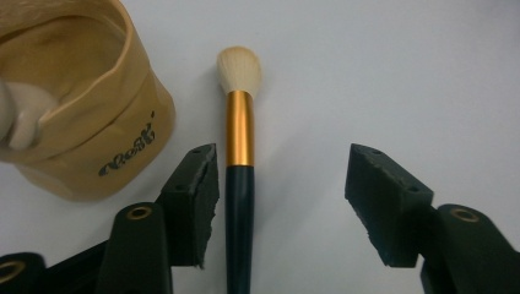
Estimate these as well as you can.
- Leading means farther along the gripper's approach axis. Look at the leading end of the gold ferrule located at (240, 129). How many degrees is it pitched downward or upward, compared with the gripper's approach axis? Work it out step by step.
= Ends: upper (240, 91); lower (240, 166)
Axis, lower to upper (right, down, forward): [-0.01, -0.95, 0.31]
Fingers: [0.00, -0.30, 0.95]
Result: 55 degrees up
